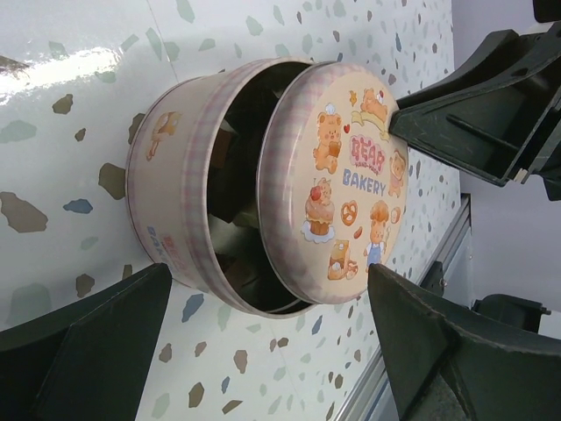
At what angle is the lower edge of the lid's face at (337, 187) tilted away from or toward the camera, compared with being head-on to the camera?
away by 5 degrees
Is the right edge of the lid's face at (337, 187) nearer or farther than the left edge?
farther
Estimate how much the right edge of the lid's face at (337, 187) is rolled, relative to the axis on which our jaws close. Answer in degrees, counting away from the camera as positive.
46
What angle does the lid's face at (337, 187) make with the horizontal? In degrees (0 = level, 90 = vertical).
2 degrees
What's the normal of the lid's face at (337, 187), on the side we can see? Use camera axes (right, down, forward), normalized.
[0.71, 0.09, -0.69]
